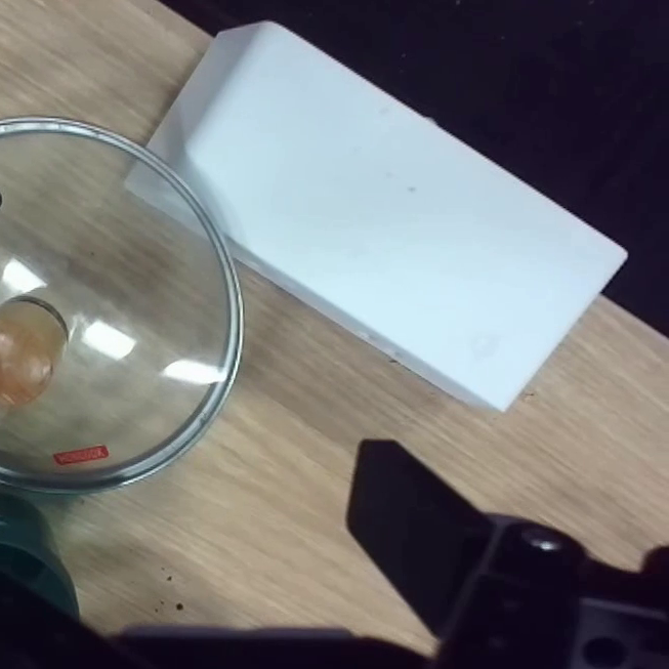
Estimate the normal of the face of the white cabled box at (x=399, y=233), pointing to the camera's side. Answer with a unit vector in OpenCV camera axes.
[0.35, 0.12, -0.93]
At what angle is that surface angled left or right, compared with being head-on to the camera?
25° right.
